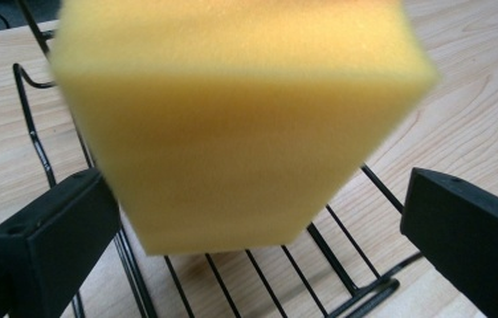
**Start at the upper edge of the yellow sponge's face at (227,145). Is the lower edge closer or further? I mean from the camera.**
Further

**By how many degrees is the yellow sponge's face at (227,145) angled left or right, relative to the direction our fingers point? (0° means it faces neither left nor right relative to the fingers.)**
Right by 6°

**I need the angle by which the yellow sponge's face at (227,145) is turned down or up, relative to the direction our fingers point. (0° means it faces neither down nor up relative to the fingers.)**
Down by 40°

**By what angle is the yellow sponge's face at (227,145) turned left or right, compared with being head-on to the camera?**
Right by 8°

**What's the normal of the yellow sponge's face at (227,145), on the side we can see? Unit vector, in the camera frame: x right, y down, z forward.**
[0.12, 0.84, -0.53]

